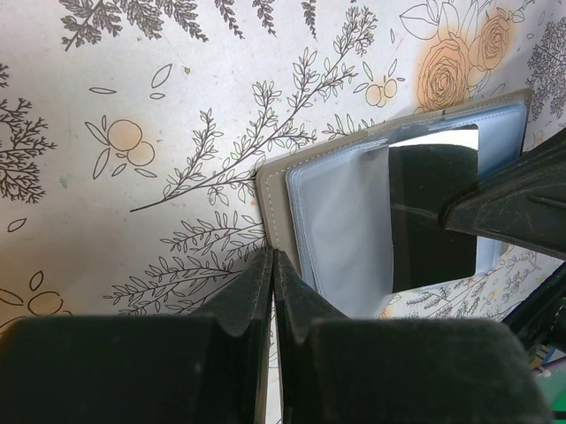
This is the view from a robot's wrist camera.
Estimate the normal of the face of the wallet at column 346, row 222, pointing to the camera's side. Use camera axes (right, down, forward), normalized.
x=0.47, y=0.25, z=-0.85

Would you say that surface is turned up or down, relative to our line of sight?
down

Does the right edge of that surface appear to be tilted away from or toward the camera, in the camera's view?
away from the camera

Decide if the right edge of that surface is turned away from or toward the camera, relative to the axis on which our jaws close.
away from the camera

